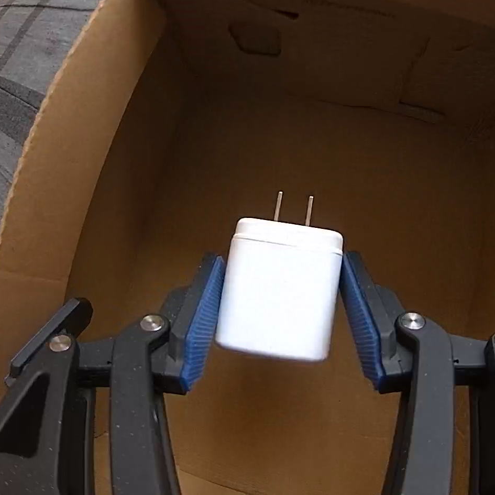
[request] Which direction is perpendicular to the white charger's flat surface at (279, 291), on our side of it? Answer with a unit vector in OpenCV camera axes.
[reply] x=-0.10, y=-0.18, z=-0.98
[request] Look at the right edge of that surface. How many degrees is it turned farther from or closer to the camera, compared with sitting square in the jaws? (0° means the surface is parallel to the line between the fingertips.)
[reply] 0°
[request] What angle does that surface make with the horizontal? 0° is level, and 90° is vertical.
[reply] 9°
